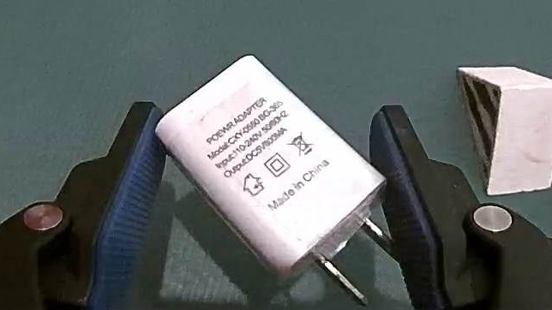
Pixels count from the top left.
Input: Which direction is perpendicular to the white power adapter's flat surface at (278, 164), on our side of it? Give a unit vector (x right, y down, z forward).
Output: (0.02, -0.41, -0.91)
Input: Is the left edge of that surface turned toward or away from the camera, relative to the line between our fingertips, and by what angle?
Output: Away from the camera by 1°
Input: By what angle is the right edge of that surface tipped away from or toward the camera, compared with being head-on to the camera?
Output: Away from the camera by 1°
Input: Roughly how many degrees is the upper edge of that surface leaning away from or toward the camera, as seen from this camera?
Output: Away from the camera by 23°
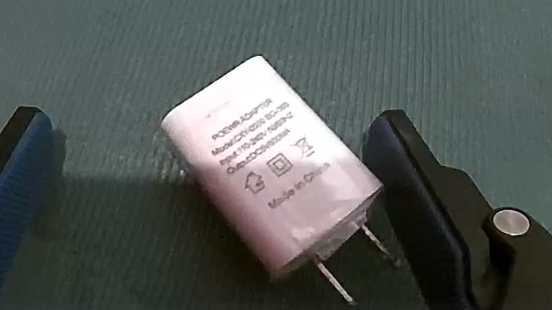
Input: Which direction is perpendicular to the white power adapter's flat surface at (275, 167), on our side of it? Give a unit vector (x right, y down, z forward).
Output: (0.00, -0.29, -0.96)
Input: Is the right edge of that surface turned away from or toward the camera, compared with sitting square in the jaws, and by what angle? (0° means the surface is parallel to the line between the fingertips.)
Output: Toward the camera by 8°
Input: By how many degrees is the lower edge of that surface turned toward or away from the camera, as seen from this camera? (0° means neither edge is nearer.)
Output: Toward the camera by 15°
